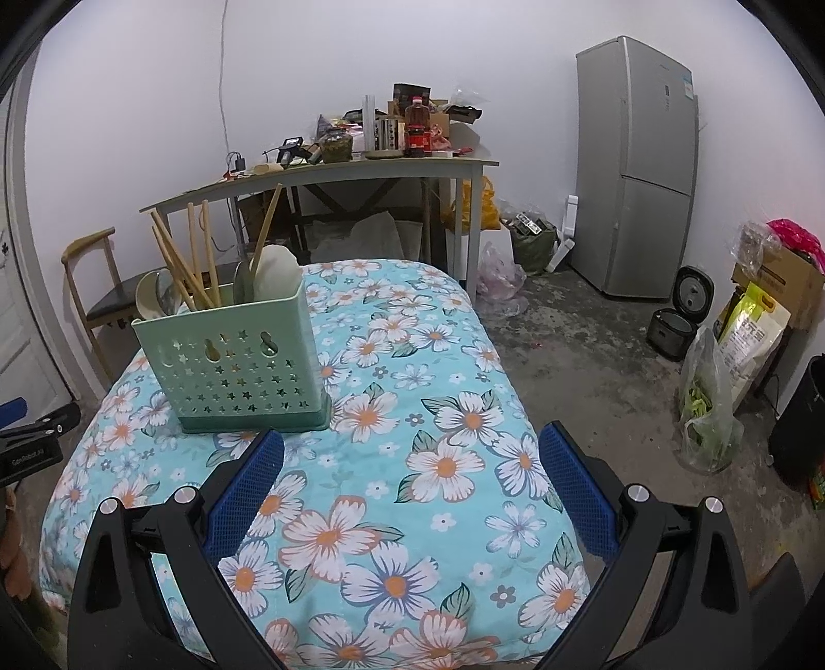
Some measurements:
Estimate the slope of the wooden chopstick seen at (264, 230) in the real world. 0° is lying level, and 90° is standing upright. 62 degrees
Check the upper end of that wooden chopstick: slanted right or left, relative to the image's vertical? right
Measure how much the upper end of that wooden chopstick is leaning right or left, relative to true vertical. 28 degrees right
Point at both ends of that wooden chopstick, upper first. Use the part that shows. (280, 184) and (251, 277)
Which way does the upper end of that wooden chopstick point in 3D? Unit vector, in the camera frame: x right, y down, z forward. [0.38, -0.88, -0.28]
